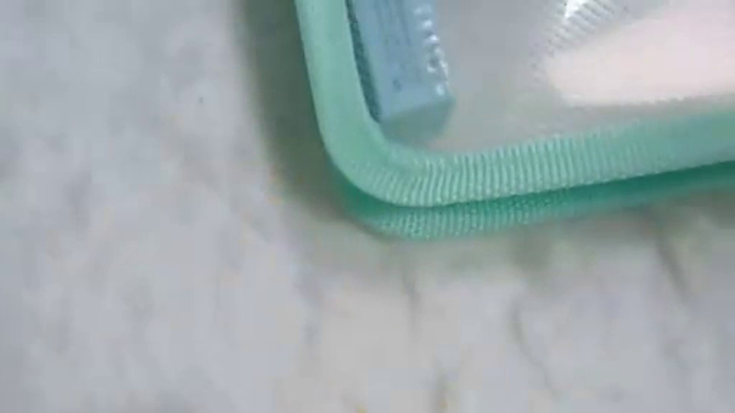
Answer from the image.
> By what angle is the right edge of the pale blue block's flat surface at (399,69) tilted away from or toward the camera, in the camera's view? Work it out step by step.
Normal (right, down, forward): (0.05, -0.32, -0.95)
Result: Away from the camera by 6 deg.
